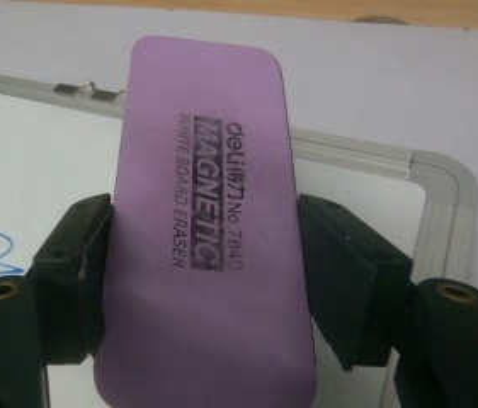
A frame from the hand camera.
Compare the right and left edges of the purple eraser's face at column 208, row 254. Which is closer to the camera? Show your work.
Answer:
Normal (right, down, forward): x=0.25, y=-0.29, z=-0.93
Result: Left
